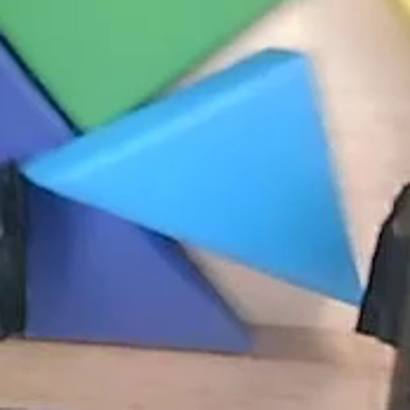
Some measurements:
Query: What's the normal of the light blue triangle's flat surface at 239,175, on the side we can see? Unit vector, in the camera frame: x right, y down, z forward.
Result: (0.27, 0.39, -0.88)
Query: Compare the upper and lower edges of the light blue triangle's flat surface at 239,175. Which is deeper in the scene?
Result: lower
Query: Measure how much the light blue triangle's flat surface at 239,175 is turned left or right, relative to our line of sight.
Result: 18° right
